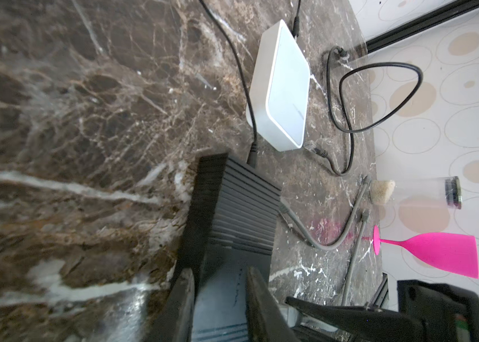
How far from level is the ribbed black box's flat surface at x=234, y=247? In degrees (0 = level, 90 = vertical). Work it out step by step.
Normal (right, down, forward): [0.73, -0.06, -0.69]
Up: [0.75, -0.07, -0.66]
Result: 2 degrees.
